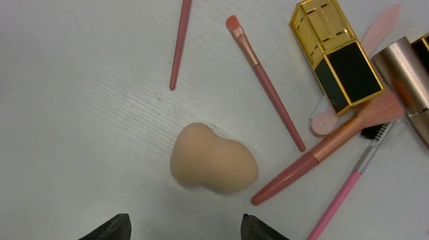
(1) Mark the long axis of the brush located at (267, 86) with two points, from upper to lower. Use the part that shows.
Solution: (229, 18) and (304, 150)
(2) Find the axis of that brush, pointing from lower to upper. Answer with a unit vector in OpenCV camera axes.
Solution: [-0.49, -0.86, 0.13]
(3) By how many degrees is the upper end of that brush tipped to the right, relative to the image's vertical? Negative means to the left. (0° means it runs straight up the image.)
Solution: -30
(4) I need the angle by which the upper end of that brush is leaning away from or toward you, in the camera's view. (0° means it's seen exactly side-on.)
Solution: away from me by 8 degrees
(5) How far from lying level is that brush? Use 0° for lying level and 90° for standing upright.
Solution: 0 degrees
